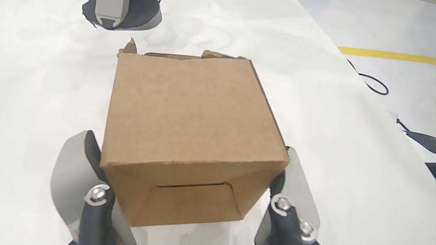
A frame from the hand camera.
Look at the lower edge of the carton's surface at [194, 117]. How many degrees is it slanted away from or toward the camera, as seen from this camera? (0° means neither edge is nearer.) 43 degrees toward
